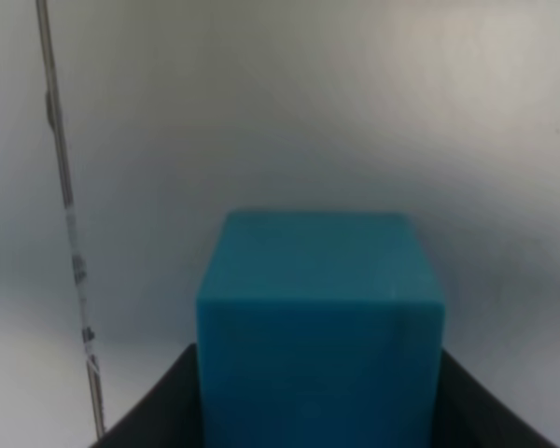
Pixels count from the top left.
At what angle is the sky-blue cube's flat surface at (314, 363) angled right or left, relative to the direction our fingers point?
1° right
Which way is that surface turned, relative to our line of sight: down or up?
down
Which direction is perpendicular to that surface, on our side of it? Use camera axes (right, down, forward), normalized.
(-0.01, 0.28, -0.96)
